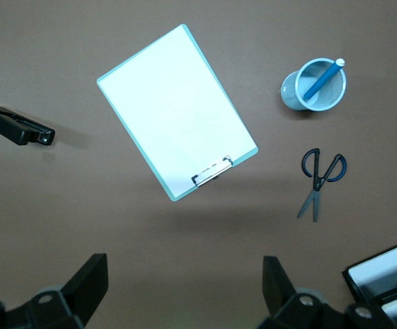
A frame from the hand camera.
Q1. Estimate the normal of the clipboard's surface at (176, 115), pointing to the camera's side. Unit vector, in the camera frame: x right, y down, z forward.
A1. (-0.04, 0.12, -0.99)

